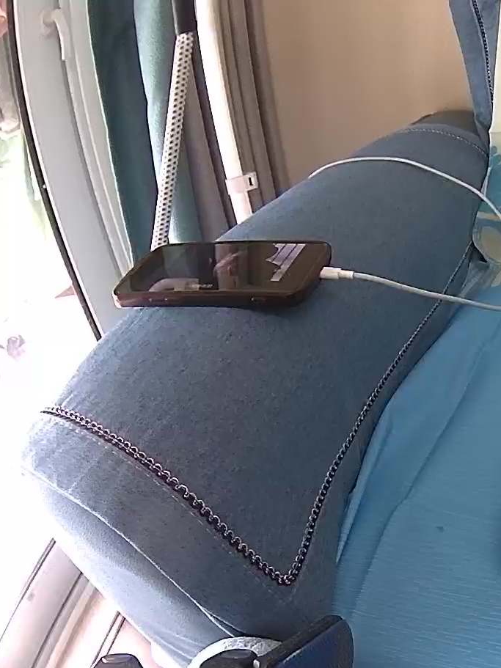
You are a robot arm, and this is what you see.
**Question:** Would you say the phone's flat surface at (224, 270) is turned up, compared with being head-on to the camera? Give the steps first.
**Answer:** Normal (right, down, forward): (-0.20, -0.80, -0.57)
Result: Yes.

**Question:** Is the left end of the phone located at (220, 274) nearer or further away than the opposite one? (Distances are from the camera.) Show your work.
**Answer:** Ends: left (113, 280); right (330, 274)
Axis, right to left (right, down, forward): (-0.92, -0.05, 0.38)
Result: Further away.

